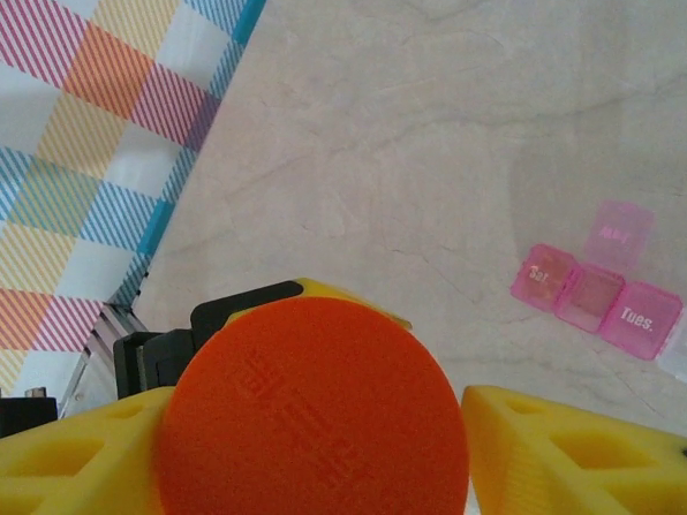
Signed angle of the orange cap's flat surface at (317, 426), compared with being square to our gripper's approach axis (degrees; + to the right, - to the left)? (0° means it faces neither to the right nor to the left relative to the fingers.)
4
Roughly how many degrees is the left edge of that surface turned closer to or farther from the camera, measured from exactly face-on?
2° closer to the camera
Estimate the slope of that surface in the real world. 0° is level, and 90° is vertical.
40°
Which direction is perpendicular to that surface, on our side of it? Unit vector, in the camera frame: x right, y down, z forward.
(0.09, -0.20, -0.98)
